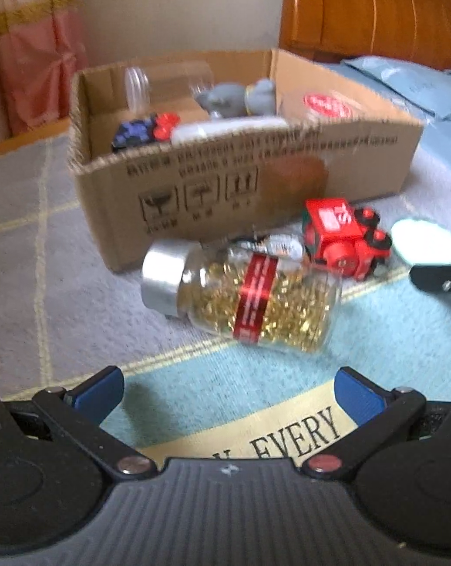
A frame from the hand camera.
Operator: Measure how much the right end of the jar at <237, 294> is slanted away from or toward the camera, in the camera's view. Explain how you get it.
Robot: Ends: right <333, 318>; left <141, 269>
Axis, left to right (right, down, forward): x=0.96, y=0.24, z=-0.10
Result: toward by 4°
